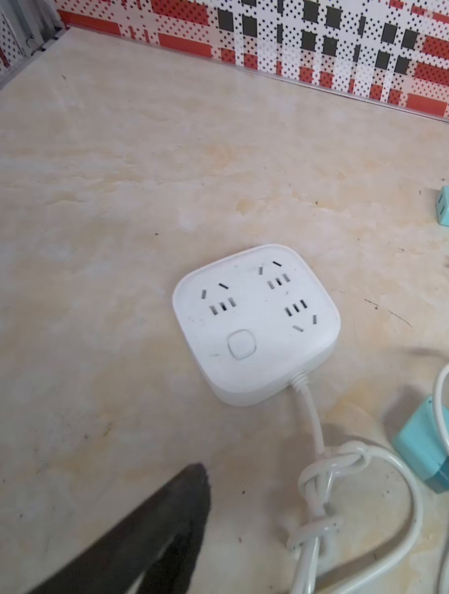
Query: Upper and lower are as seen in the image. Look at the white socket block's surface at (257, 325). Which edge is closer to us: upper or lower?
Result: Lower
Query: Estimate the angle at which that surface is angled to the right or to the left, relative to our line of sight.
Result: 2 degrees left
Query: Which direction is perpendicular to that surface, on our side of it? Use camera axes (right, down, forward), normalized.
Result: (-0.10, -0.54, -0.83)
